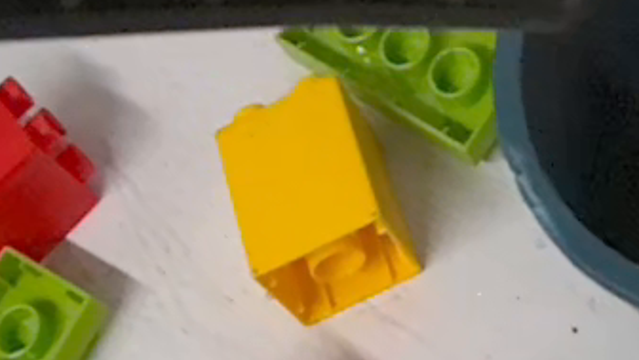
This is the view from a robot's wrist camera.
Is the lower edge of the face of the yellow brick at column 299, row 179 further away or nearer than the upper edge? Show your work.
Normal (right, down, forward): [-0.37, -0.42, -0.83]
Result: nearer
